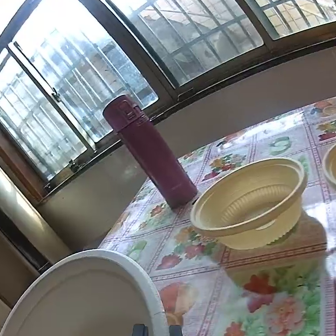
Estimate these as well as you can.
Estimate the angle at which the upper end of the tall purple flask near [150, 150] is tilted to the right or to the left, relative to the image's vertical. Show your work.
Ends: upper [113, 99]; lower [186, 203]
Result: To the left by 35°
